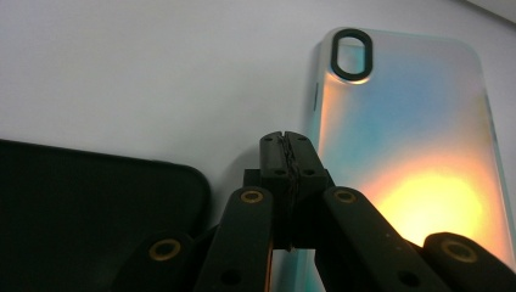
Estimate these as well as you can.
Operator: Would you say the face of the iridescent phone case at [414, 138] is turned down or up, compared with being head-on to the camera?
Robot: up
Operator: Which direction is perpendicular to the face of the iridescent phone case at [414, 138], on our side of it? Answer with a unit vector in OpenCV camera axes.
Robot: [0.02, -0.41, -0.91]
